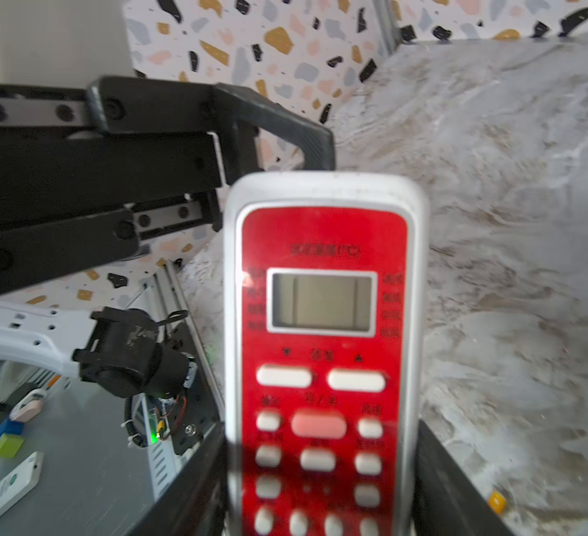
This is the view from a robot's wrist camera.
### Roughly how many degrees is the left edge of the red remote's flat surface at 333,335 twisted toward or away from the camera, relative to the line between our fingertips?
Away by 7 degrees

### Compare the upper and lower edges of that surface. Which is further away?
Lower

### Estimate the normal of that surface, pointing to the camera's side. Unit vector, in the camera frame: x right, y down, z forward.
[-0.19, 0.08, -0.98]

